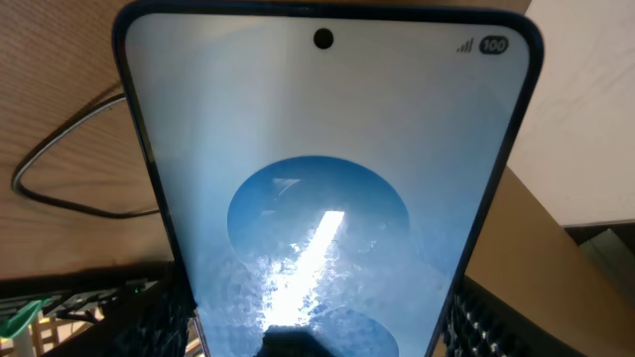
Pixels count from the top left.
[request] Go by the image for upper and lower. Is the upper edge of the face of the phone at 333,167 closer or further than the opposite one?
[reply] Closer
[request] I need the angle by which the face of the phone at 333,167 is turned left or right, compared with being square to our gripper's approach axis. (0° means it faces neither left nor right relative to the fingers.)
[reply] Left by 3 deg
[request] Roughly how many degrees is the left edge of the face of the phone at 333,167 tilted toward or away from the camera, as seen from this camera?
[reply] Away by 1 deg
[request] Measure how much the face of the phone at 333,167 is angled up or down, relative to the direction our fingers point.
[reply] Down by 2 deg
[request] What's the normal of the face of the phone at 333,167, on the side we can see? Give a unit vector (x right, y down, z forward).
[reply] (-0.06, 0.47, -0.88)
